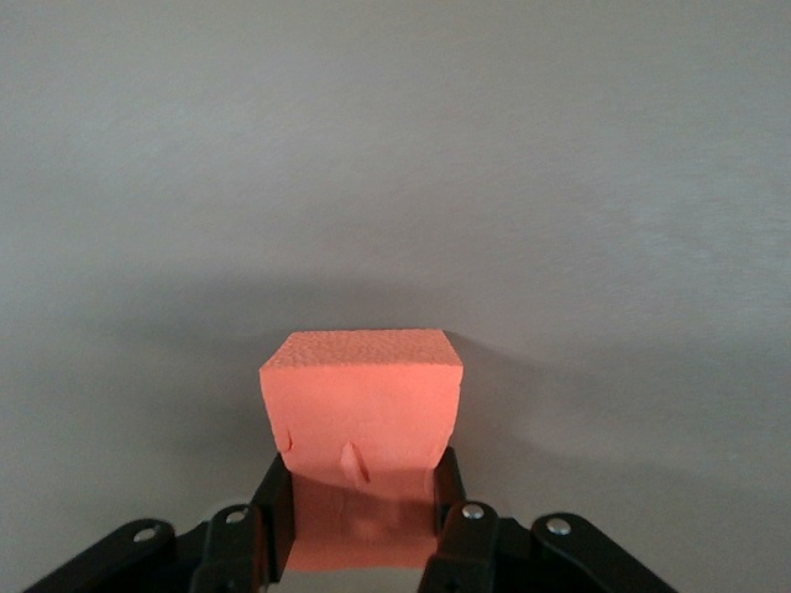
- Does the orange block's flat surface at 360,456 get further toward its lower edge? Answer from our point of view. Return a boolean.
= True
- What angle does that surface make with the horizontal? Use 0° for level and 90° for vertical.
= 11 degrees
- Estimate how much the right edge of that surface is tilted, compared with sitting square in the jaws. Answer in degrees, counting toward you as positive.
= 0
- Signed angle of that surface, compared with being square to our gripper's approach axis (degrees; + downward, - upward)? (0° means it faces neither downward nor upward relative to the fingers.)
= 2
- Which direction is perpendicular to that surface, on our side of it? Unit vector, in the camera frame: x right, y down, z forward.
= (0.01, 0.15, -0.99)
